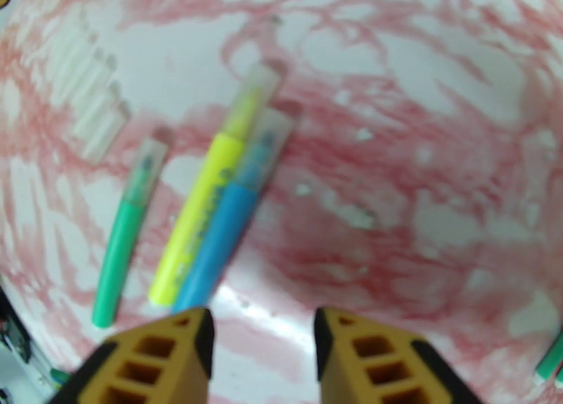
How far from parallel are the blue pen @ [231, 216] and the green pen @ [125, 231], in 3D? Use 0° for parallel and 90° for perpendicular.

2°.

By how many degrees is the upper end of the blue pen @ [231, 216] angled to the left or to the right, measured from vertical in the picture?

24° right.

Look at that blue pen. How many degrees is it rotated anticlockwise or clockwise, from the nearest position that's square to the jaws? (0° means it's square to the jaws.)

27° clockwise.

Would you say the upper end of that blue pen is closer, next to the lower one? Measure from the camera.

Yes.

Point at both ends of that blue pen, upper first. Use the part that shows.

[279, 112] and [186, 319]

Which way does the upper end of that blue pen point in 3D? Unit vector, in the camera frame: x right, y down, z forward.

(0.42, -0.90, -0.09)

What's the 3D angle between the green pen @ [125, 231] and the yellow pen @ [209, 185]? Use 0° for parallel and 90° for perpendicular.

2°.

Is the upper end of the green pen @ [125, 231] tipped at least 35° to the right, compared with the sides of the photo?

No.

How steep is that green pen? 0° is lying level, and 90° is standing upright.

1°.

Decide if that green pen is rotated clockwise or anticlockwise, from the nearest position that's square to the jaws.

Clockwise.

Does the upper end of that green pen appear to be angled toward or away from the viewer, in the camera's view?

Toward.

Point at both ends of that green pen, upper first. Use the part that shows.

[159, 134] and [102, 328]

